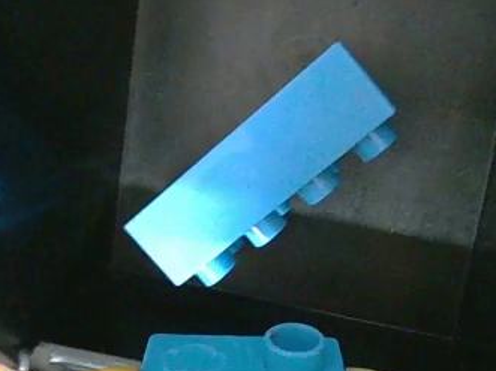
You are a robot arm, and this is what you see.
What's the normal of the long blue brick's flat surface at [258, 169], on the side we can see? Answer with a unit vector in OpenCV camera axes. [-0.18, 0.15, -0.97]
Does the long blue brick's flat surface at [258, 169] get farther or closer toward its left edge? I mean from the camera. farther
